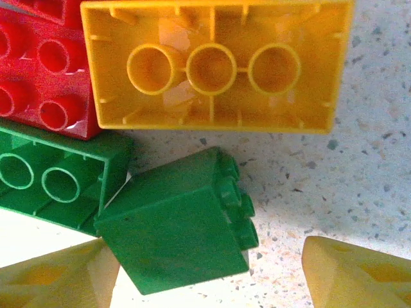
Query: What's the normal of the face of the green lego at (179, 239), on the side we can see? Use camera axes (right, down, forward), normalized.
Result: x=-0.07, y=0.36, z=-0.93
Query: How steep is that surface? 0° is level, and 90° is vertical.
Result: 2°
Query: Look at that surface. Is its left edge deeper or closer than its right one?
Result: deeper
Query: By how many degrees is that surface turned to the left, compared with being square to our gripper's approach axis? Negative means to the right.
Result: 4
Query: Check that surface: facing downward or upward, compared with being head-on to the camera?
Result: down
